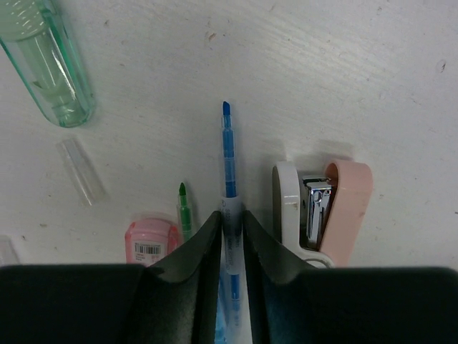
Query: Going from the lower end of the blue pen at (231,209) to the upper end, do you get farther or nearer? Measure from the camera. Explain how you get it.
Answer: Ends: upper (226,102); lower (237,325)
Axis, lower to upper (right, down, forward): x=-0.05, y=-0.94, z=-0.32
Result: nearer
